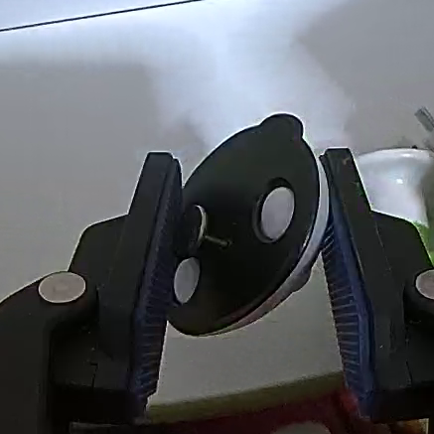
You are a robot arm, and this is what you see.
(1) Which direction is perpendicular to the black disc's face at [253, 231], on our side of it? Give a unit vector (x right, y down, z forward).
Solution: [-0.64, -0.31, -0.70]
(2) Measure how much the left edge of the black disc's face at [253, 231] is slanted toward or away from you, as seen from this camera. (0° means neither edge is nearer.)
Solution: 39 degrees away
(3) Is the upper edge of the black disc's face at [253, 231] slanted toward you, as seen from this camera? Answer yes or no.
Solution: No
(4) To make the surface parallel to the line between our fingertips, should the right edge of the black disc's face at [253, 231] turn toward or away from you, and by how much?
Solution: Turn it 38 degrees away from me
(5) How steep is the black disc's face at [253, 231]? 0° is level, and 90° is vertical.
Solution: 37 degrees
